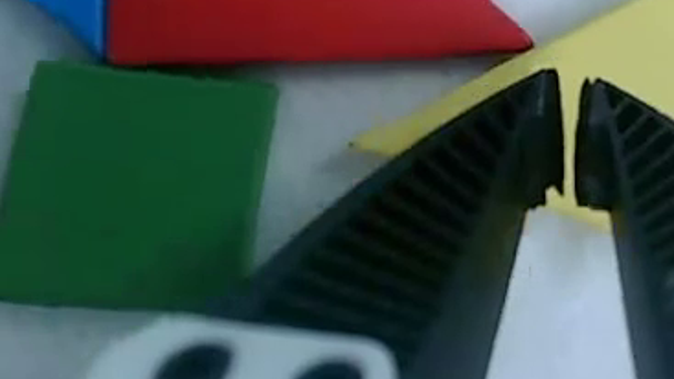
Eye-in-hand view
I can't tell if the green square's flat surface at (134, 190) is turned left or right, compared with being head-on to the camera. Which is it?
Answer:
Left
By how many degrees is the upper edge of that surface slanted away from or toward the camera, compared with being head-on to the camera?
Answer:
Toward by 3 degrees
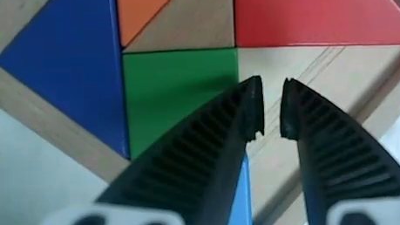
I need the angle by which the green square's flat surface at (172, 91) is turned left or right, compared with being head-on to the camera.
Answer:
Left by 5 degrees
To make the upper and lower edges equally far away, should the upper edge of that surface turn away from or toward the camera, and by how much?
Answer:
Turn it away from the camera by 17 degrees
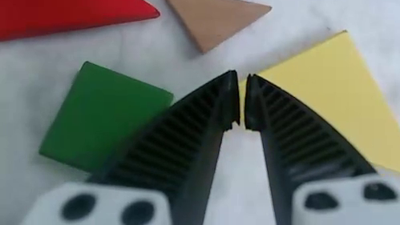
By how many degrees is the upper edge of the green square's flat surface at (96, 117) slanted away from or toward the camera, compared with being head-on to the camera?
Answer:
0 degrees
